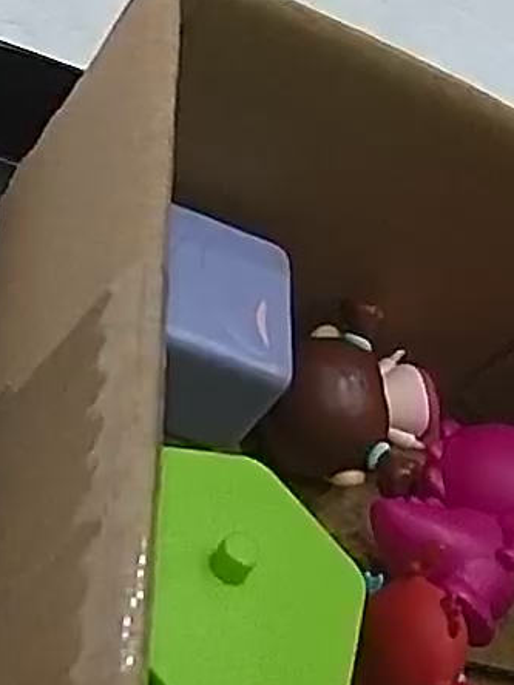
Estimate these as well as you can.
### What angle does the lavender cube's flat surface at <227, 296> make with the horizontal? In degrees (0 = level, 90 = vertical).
2 degrees

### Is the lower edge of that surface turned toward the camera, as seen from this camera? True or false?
true

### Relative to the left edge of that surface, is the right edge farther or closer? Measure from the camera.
farther

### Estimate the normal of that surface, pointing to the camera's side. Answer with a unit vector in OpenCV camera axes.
(0.54, -0.49, -0.68)

